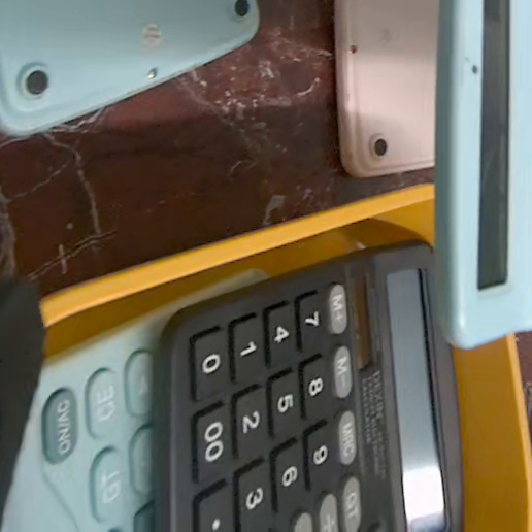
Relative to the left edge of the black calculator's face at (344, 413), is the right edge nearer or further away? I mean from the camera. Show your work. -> Normal (right, down, forward): x=0.71, y=0.03, z=-0.70
Result: Further away
